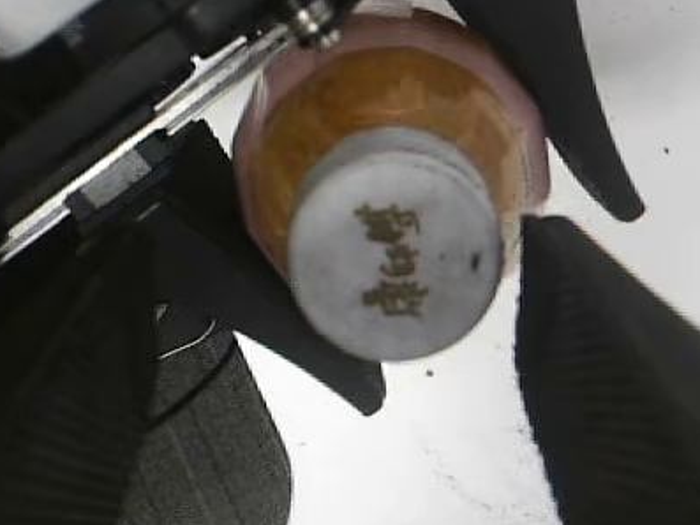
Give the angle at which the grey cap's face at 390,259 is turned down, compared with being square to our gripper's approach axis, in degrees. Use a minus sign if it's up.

-20

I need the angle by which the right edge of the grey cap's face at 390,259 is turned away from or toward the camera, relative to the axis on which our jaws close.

6 deg toward the camera.

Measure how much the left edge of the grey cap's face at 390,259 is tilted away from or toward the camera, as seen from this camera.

2 deg away from the camera.

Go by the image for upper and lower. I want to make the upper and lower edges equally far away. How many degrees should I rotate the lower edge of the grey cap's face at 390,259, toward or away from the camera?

Turn it 15 deg toward the camera.

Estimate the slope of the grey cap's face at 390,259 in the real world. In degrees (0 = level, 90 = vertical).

3 deg.

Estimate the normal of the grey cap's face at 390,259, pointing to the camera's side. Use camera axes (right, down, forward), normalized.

(-0.07, 0.26, -0.96)

